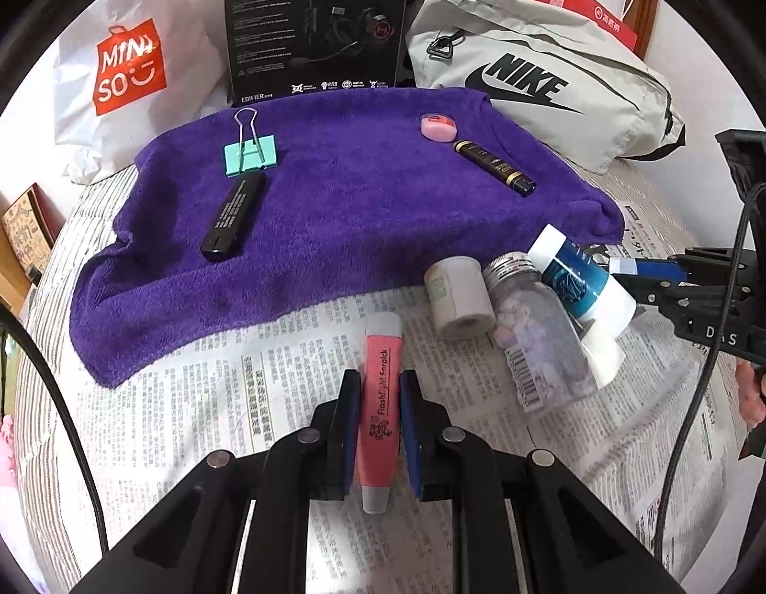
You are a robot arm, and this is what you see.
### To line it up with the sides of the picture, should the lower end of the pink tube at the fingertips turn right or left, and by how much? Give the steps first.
Ends: lower column 373, row 513; upper column 386, row 312
Result: Turn it 4 degrees right.

